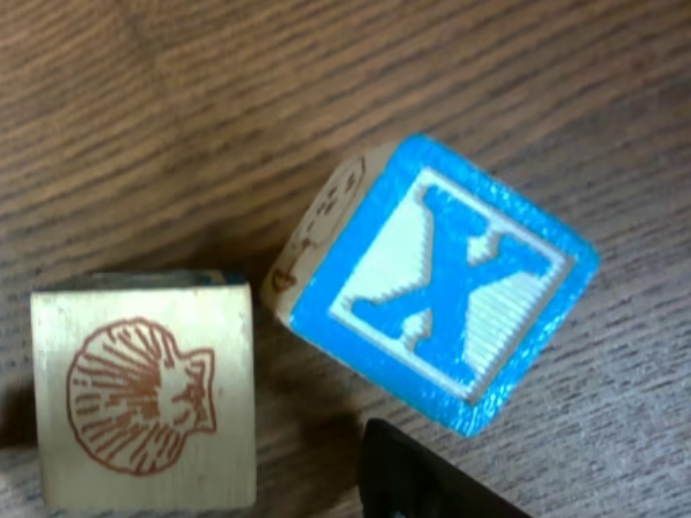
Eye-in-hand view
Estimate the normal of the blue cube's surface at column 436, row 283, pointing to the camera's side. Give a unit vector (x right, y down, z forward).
[0.26, 0.07, -0.96]
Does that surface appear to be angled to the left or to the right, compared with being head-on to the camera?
Right.
